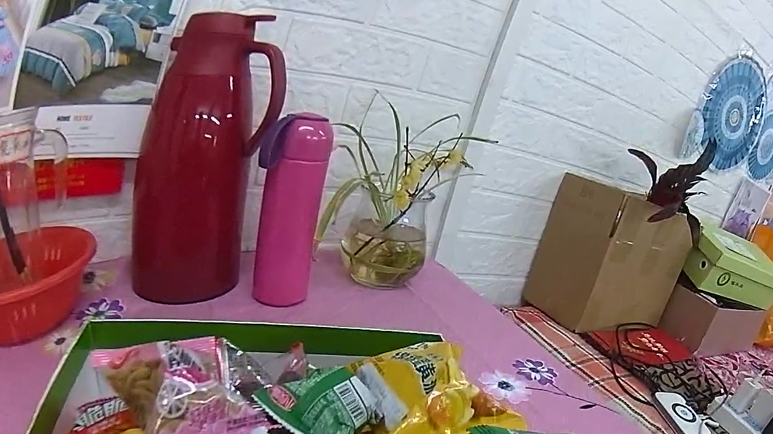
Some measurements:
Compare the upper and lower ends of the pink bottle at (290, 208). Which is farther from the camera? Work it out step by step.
Ends: upper (308, 113); lower (279, 306)
Axis, lower to upper (right, down, forward): (0.19, -0.95, -0.26)
Result: The lower end
